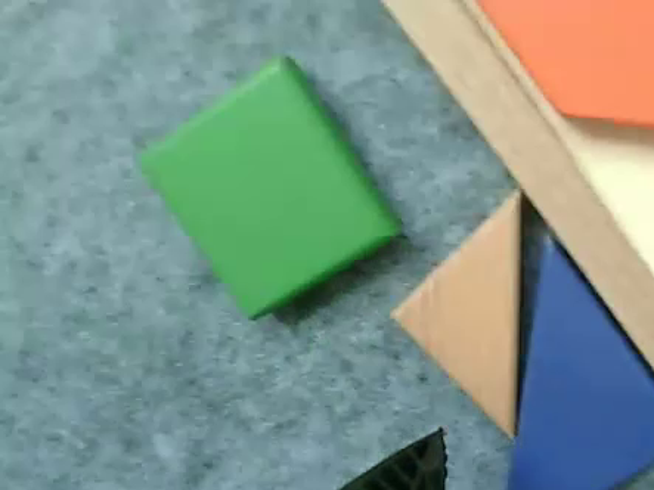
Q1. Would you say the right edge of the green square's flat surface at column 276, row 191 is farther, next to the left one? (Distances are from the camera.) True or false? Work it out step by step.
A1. Normal (right, down, forward): x=-0.27, y=0.17, z=-0.95
Result: false

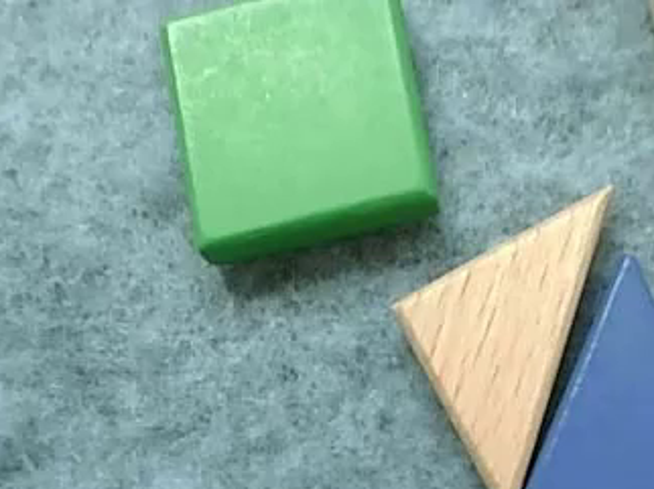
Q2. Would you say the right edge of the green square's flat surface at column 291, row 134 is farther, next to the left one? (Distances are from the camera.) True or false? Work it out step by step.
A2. Normal (right, down, forward): x=-0.18, y=-0.31, z=-0.93
Result: false

